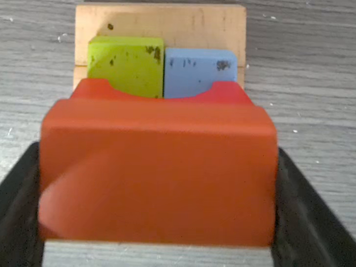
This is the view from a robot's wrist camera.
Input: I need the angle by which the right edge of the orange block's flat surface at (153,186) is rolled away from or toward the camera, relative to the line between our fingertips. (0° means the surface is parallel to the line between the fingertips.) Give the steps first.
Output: Normal (right, down, forward): x=0.02, y=0.38, z=-0.92
Line between the fingertips: x=1.00, y=-0.01, z=0.03
Result: 0°.
